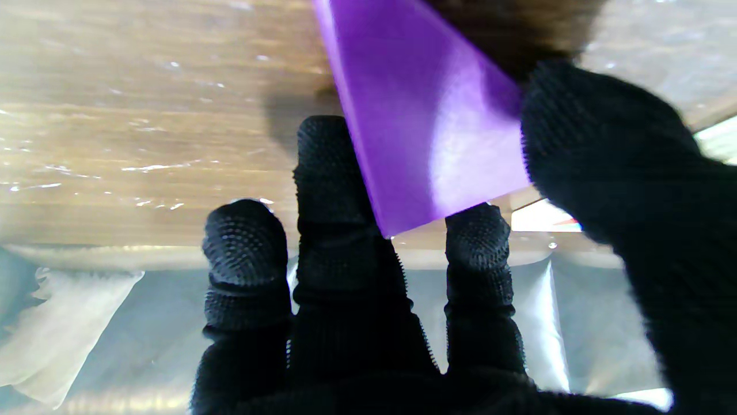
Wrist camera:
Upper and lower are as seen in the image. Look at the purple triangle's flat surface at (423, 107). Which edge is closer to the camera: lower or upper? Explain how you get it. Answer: Normal (right, down, forward): x=0.23, y=0.76, z=-0.61
Result: the upper edge
